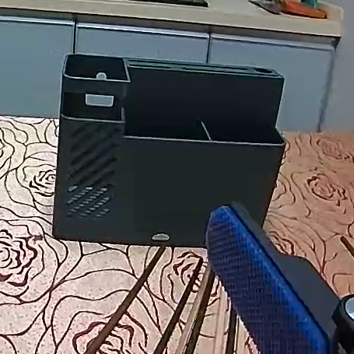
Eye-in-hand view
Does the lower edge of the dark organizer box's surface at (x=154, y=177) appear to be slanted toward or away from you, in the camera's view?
away
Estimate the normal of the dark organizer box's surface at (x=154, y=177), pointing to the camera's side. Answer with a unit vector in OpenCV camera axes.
[0.13, 0.49, -0.86]
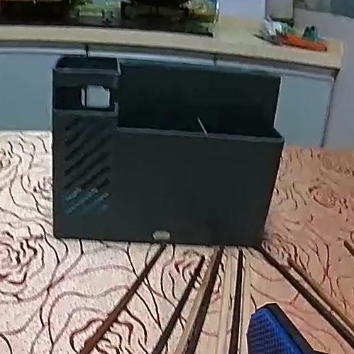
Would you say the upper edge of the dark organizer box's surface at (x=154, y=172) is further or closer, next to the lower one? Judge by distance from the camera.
closer
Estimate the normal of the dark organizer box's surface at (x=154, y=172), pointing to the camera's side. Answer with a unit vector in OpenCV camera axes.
[0.11, 0.44, -0.89]
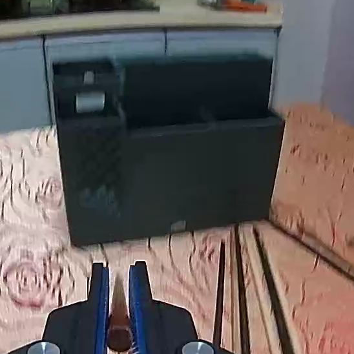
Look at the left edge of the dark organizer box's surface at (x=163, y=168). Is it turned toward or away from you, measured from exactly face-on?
toward
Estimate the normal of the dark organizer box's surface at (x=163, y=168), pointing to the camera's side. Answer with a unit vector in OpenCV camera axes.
[0.29, 0.50, -0.81]
